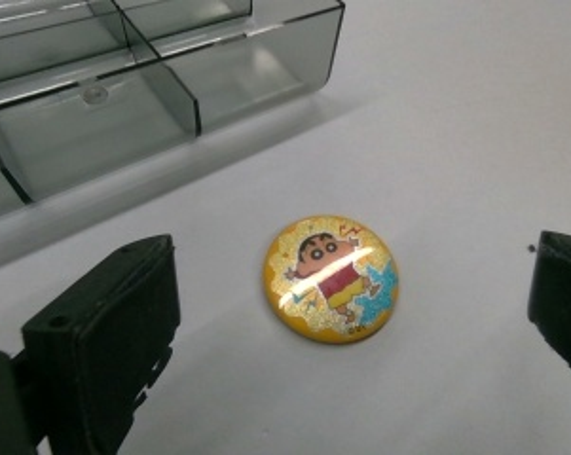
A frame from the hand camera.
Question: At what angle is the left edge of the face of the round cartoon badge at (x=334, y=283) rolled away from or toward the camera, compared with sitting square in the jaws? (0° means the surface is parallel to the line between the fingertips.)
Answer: toward by 7°

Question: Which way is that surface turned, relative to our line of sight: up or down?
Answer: up

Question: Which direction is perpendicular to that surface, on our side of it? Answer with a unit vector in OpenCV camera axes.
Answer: [0.07, -0.51, -0.86]

